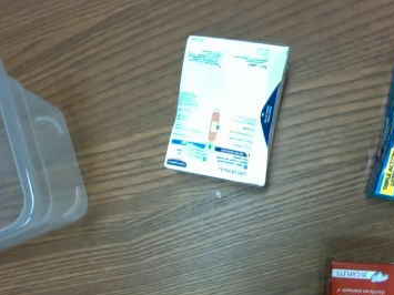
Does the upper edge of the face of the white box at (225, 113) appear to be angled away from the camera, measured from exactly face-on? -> Yes
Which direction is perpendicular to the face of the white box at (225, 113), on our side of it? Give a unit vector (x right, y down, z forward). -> [-0.16, -0.16, -0.97]
